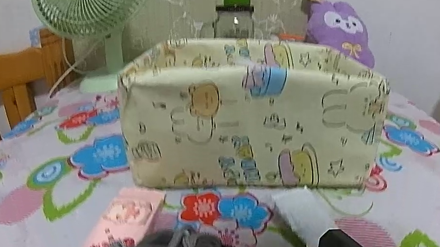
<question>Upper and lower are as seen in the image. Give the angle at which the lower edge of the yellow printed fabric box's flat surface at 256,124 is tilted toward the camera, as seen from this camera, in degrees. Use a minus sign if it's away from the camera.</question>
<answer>-25</answer>
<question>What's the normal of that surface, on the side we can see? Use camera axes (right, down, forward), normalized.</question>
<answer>[0.00, 0.41, -0.91]</answer>
